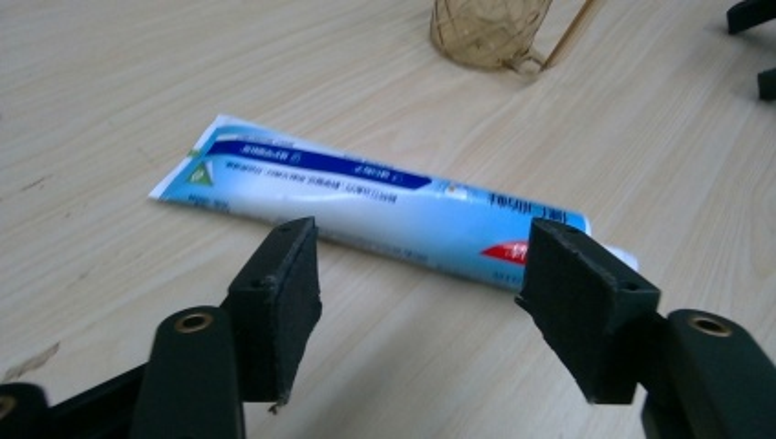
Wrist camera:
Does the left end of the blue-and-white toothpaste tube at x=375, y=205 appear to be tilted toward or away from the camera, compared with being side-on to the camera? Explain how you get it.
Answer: Ends: left x=164, y=142; right x=579, y=265
Axis, right to left (right, down, forward): (-0.94, -0.28, 0.19)
Result: away
